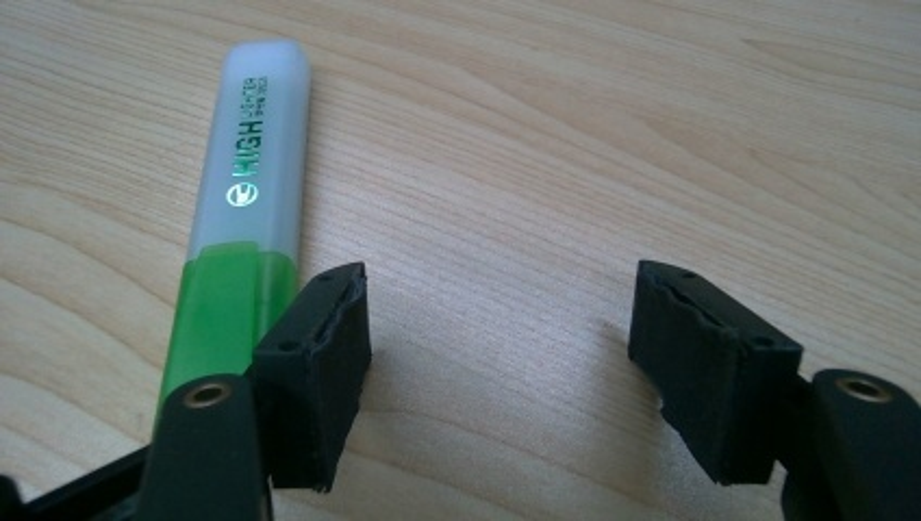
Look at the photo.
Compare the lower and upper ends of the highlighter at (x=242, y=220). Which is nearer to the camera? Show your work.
Ends: lower (x=215, y=404); upper (x=271, y=34)
Axis, upper to lower (right, down, forward): [0.12, 0.84, -0.52]
Result: lower
